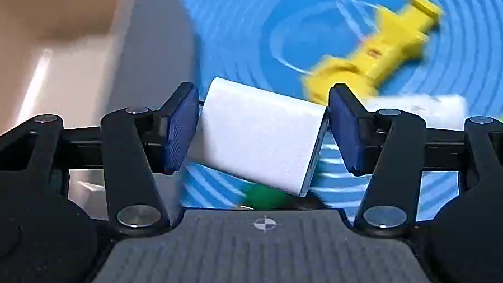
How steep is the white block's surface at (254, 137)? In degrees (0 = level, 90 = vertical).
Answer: 21 degrees
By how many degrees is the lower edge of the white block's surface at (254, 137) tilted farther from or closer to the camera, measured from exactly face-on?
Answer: 1 degree farther from the camera
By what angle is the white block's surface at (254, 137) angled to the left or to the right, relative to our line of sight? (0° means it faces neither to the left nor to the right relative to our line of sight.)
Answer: 12 degrees to the left
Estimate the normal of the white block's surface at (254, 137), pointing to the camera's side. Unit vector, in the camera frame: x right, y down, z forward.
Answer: (-0.22, 0.02, -0.97)
